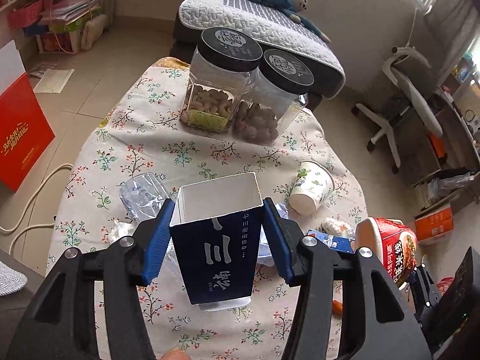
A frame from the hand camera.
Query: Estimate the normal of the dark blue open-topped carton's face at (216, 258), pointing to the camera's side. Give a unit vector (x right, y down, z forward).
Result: (0.26, 0.47, -0.84)
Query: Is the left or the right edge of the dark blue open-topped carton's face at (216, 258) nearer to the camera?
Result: Left.
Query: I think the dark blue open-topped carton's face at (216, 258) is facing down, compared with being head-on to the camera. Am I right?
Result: Yes.
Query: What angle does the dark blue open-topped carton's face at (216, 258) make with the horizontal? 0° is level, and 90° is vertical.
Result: 52 degrees.
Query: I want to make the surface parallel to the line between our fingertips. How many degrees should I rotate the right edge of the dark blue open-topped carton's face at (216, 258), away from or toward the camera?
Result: Turn it toward the camera by 9 degrees.
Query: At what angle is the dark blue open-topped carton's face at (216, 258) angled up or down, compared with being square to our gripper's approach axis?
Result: Down by 6 degrees.
